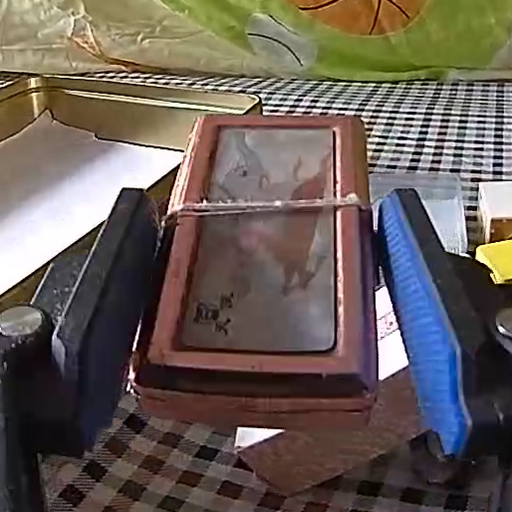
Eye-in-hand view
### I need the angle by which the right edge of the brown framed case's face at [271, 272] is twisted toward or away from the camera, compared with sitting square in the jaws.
Toward by 3 deg.

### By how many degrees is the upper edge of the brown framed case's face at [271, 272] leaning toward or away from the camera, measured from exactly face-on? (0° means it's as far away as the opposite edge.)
Away by 35 deg.

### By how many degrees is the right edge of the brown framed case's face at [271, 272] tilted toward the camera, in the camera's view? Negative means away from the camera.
3

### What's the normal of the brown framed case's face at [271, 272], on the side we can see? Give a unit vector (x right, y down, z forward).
[-0.06, -0.60, -0.80]

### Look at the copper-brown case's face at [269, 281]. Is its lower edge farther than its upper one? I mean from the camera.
Nope.

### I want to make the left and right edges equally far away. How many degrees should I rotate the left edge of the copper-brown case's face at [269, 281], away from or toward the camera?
Turn it toward the camera by 3 deg.

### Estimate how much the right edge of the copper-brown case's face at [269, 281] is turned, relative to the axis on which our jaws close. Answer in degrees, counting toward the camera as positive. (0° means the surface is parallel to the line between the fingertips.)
3

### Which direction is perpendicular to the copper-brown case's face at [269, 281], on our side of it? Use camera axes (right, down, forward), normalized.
[-0.05, -0.60, -0.80]

